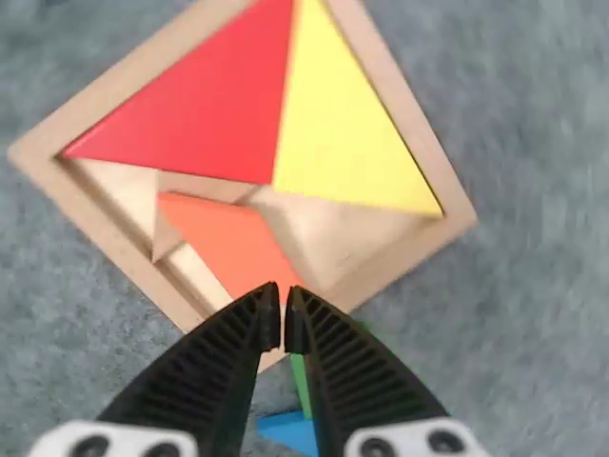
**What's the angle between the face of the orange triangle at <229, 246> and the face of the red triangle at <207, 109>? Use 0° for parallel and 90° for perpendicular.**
3 degrees

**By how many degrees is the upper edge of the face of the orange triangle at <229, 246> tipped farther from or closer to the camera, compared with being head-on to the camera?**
21 degrees closer

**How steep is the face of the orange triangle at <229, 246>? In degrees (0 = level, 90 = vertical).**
3 degrees

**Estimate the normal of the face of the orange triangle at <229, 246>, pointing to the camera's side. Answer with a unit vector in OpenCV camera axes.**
(0.22, 0.32, -0.92)

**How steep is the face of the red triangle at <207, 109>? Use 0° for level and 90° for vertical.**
0 degrees

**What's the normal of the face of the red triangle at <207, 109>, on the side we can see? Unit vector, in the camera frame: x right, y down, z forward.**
(0.17, 0.31, -0.93)

